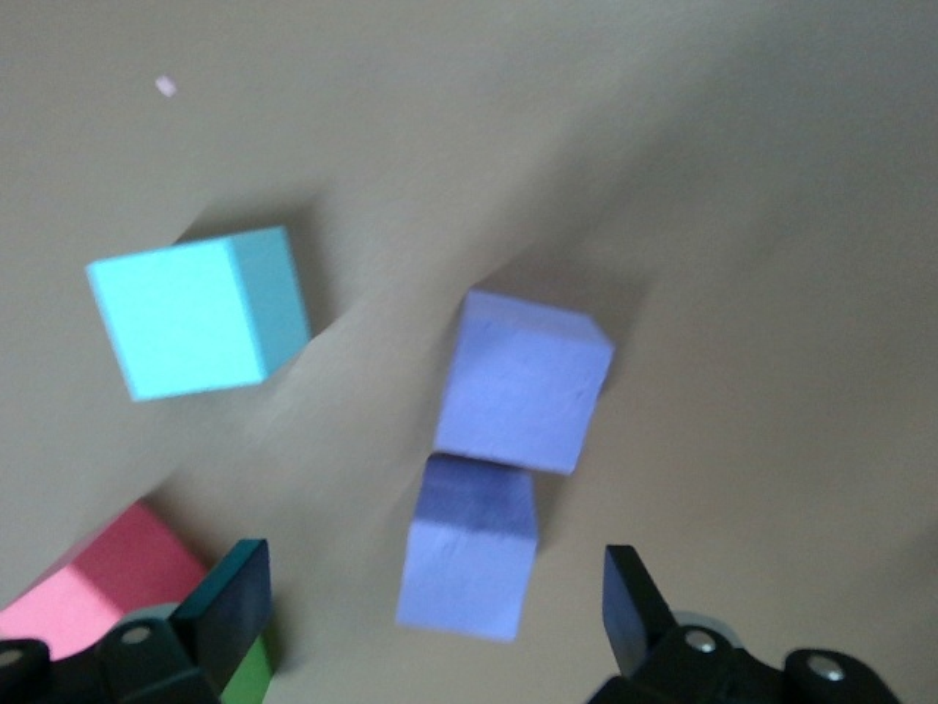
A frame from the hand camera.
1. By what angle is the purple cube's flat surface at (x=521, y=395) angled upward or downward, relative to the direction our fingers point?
Down by 12 degrees.
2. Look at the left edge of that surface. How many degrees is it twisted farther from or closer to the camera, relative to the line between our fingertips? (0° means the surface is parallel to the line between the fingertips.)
Farther by 1 degree.
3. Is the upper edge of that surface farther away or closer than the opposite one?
Closer.
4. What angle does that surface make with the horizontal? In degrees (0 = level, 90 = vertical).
1 degree.
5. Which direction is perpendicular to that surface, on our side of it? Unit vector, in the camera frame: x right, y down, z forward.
[-0.02, 0.29, -0.96]
